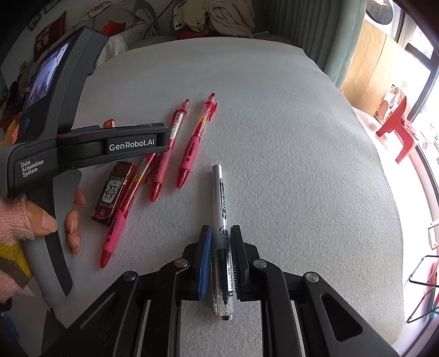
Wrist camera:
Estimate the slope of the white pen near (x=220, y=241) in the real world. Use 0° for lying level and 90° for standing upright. 8°
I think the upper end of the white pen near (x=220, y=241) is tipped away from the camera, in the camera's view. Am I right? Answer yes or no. yes
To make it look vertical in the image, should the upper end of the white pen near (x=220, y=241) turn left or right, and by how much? turn it right by 3°
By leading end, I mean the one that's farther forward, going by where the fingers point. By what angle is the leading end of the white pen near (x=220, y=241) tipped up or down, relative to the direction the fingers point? up by 40°
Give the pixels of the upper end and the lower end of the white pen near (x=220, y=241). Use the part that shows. (x=217, y=160) and (x=224, y=320)
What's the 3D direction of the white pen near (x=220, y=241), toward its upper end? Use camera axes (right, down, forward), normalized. (-0.04, -0.78, 0.63)
